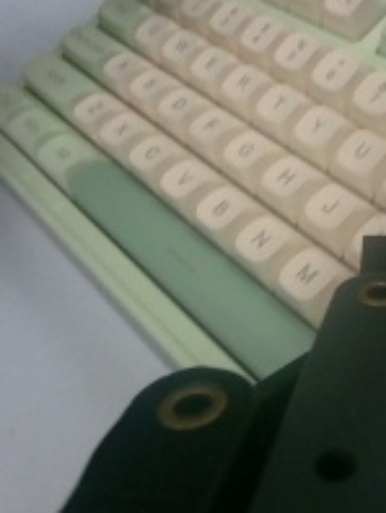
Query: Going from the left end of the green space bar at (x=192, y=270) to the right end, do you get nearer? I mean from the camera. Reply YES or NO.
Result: YES
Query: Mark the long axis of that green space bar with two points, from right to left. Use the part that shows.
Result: (x=294, y=363) and (x=81, y=168)
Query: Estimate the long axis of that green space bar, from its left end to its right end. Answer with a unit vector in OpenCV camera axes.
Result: (0.54, 0.52, -0.66)
